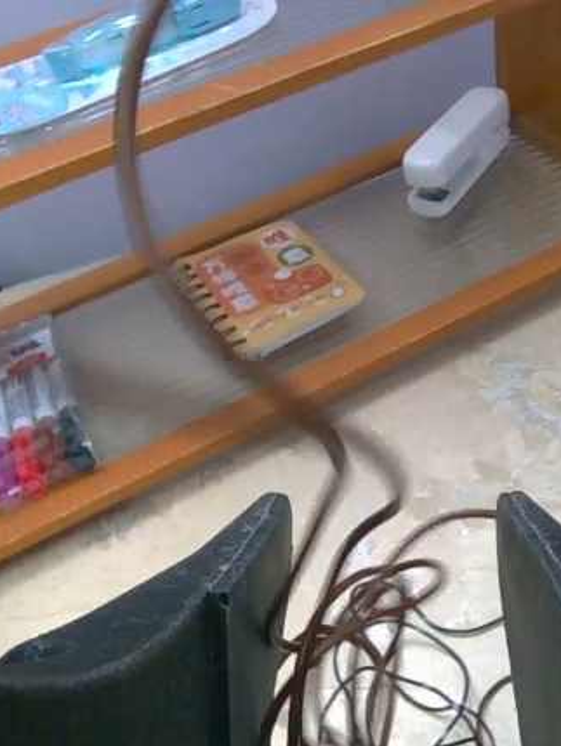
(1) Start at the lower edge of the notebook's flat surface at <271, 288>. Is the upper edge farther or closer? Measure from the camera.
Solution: farther
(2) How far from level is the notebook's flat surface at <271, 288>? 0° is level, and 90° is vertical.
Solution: 3 deg
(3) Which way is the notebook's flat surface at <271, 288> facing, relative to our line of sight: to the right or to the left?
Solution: left
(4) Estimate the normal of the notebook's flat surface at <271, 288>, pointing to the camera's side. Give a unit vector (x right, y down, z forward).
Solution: (-0.21, -0.72, -0.66)
